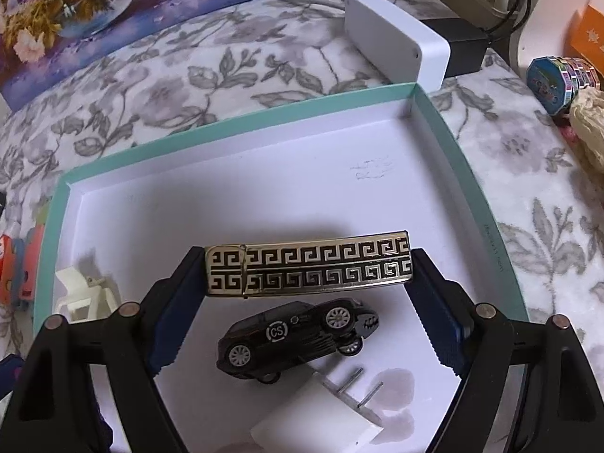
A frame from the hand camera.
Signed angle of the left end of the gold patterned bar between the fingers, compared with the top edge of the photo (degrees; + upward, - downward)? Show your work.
Ends: left column 206, row 273; right column 410, row 255
Result: -5
